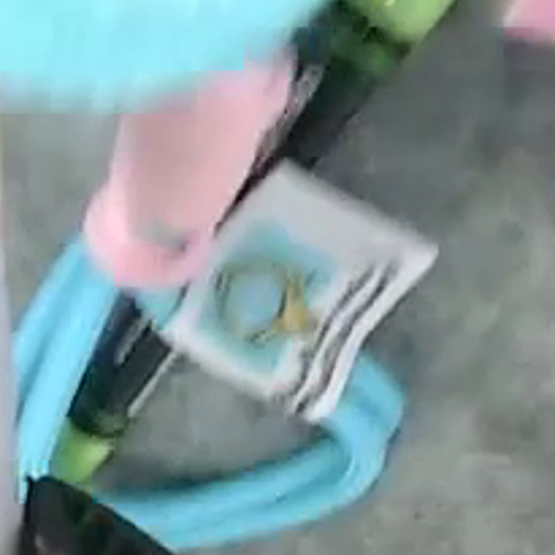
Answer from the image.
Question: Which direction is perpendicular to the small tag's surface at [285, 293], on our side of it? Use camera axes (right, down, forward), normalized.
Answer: (0.16, 0.52, -0.84)

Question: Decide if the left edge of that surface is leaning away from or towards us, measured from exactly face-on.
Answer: Towards us.

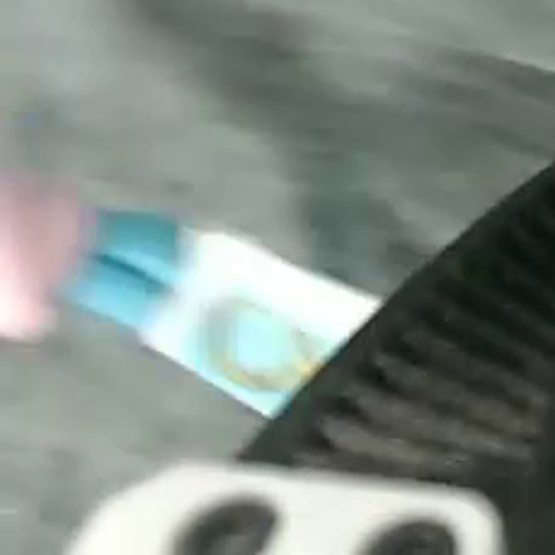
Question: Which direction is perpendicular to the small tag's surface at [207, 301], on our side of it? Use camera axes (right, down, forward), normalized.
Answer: (-0.36, 0.53, -0.76)

